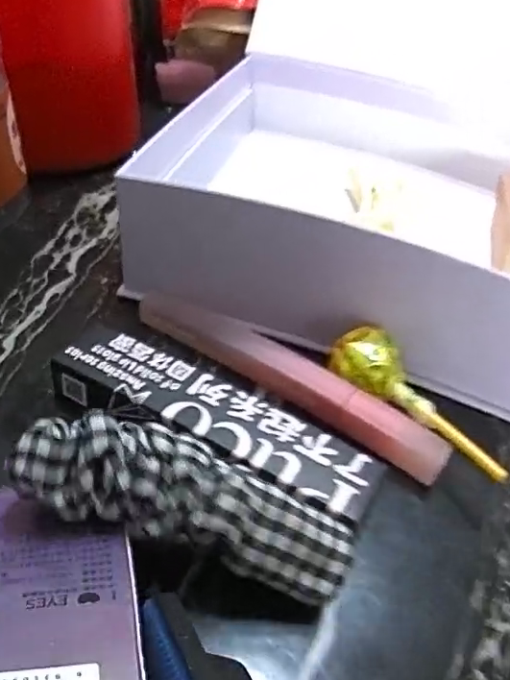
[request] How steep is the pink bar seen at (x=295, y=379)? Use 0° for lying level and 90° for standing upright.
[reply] 1 deg
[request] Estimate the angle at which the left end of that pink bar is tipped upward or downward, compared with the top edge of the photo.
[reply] Up by 29 deg
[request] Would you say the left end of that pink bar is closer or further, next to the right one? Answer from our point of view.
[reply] Further
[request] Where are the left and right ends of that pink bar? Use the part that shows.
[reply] (x=141, y=300) and (x=442, y=468)
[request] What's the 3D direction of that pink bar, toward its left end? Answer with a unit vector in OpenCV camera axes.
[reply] [-0.83, -0.41, 0.37]
